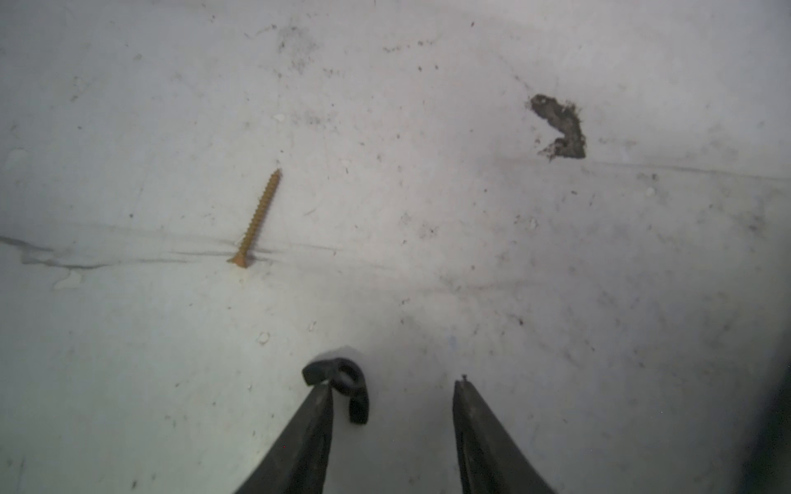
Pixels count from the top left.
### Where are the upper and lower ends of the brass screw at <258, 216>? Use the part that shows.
<279, 169> and <236, 265>

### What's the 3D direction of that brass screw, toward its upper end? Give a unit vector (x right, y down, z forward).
[0.30, -0.92, 0.23]

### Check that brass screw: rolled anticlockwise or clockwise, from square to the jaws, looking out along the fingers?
Clockwise.

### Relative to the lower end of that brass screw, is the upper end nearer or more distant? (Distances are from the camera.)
More distant.

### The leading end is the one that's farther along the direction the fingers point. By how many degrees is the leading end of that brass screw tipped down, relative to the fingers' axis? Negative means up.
-48

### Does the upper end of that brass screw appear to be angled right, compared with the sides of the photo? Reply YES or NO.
YES

